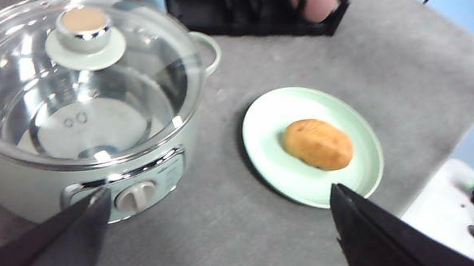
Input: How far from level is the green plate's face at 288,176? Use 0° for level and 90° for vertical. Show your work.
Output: Normal (right, down, forward): (0.21, -0.59, -0.78)
Up: (0.21, -0.59, -0.78)
Result: 0°
